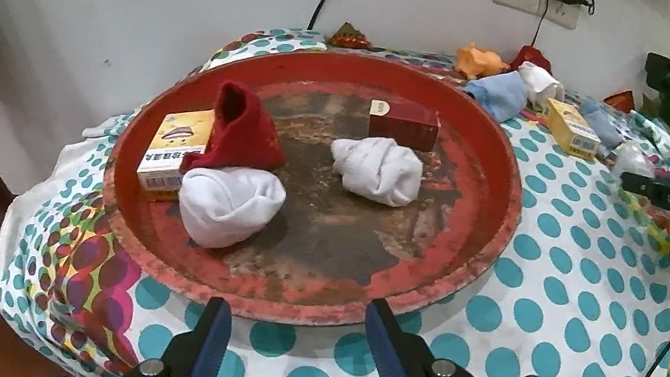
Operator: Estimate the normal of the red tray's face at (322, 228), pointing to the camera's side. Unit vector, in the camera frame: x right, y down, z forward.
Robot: [0.04, -0.74, -0.68]
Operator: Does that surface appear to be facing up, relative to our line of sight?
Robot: yes
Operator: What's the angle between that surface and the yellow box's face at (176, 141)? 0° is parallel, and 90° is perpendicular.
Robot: 2°
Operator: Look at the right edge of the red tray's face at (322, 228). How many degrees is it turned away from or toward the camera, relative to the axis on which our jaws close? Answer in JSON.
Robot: {"direction": "toward", "degrees": 3}
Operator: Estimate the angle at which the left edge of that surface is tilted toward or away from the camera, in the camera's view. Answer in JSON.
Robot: {"direction": "toward", "degrees": 1}
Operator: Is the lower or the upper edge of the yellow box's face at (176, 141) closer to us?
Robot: lower
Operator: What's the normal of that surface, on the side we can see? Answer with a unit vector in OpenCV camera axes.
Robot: [0.07, -0.74, -0.66]
